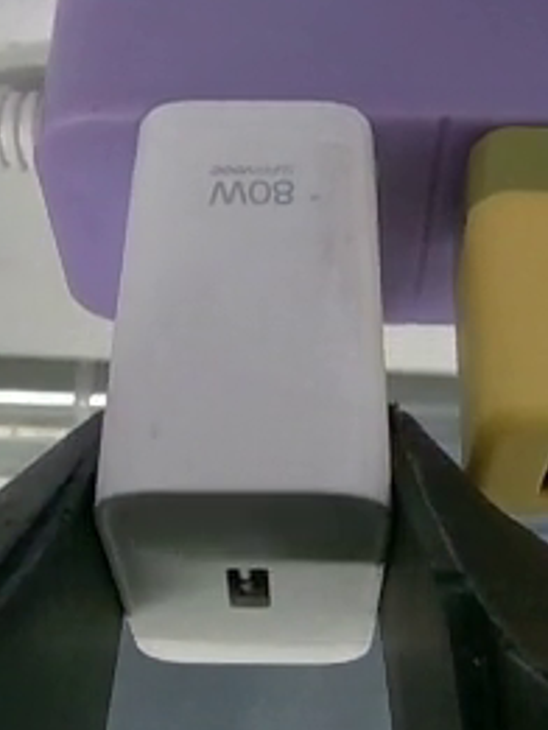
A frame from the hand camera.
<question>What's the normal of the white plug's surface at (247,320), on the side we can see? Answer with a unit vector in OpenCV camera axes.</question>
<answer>(-0.02, -0.47, -0.88)</answer>
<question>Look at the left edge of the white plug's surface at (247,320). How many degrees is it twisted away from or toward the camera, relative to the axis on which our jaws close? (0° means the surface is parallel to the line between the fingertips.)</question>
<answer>0°</answer>
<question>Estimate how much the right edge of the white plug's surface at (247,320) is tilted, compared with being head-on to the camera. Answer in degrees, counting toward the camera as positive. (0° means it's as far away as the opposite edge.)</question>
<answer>3</answer>
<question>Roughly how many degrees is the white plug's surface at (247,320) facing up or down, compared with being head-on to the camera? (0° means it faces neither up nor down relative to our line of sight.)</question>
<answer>30° up</answer>
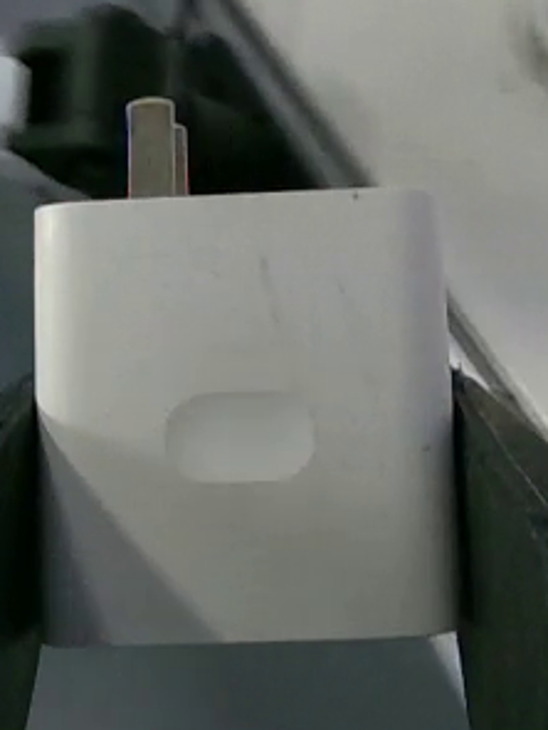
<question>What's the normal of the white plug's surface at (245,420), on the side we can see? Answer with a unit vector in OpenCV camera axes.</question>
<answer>(-0.08, -0.06, -1.00)</answer>
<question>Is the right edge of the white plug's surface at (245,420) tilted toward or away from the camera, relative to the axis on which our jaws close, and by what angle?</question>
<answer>3° toward the camera</answer>
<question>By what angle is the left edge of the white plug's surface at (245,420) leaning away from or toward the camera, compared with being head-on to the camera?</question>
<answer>6° away from the camera</answer>
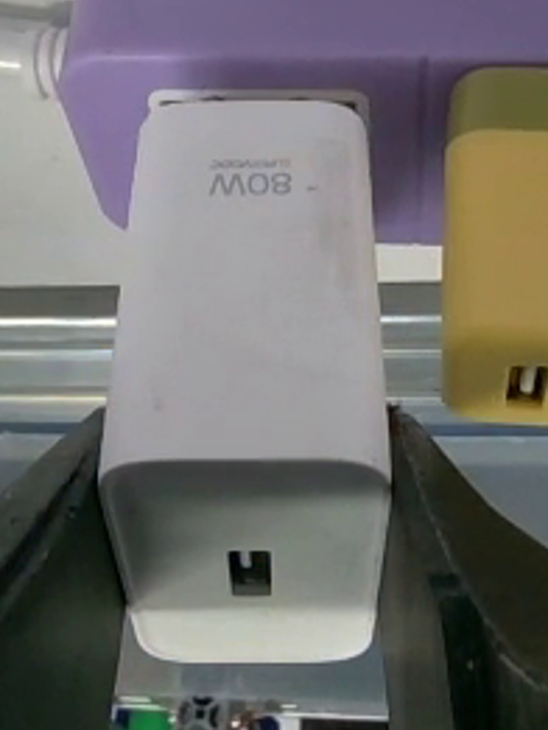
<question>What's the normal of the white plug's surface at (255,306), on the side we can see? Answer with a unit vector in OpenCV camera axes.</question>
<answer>(-0.05, -0.57, -0.82)</answer>
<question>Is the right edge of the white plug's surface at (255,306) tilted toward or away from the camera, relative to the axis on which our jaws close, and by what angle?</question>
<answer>1° toward the camera</answer>
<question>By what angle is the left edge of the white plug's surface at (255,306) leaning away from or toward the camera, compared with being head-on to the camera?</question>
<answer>4° away from the camera</answer>
